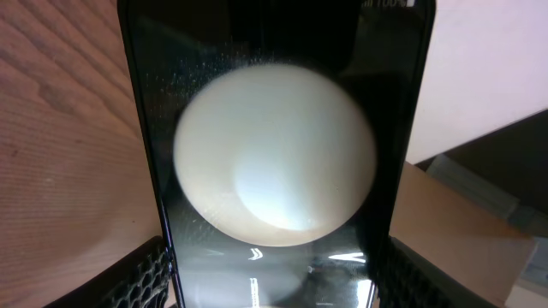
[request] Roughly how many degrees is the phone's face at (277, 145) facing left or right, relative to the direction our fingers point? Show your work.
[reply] Normal (right, down, forward): [-0.03, 0.38, -0.92]
Fingers: [0.01, -0.44, 0.90]
Result: 1 degree left
